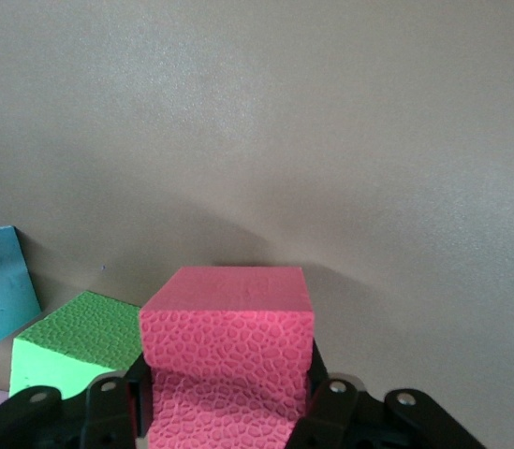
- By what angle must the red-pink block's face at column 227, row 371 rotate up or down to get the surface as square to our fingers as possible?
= turn it 4 deg up
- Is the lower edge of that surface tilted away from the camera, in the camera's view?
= yes
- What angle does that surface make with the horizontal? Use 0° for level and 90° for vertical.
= 6 deg
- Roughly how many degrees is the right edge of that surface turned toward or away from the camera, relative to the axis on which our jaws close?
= 1 deg toward
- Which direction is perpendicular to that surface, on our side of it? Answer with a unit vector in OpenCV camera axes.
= [-0.02, 0.14, -0.99]
